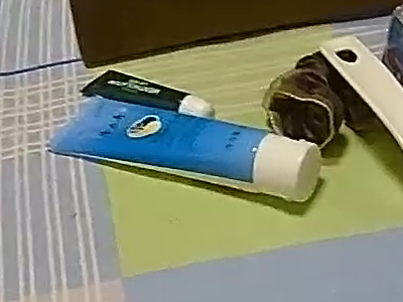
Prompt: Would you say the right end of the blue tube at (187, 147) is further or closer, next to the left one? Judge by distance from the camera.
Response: Closer

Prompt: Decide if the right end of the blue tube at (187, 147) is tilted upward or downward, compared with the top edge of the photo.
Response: Down

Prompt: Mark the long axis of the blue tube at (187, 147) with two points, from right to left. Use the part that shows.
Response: (318, 179) and (55, 117)

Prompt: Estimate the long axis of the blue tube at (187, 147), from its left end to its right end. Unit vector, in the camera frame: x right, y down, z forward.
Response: (0.81, 0.19, -0.55)

